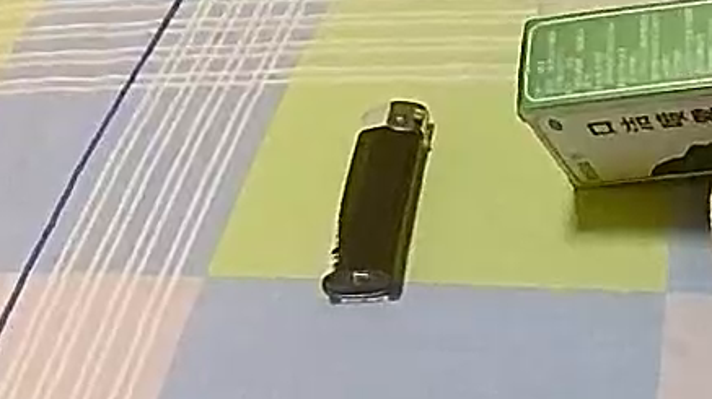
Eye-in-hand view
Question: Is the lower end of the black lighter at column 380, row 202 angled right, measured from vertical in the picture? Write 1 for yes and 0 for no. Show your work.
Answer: Ends: lower column 362, row 306; upper column 400, row 99
Result: 0

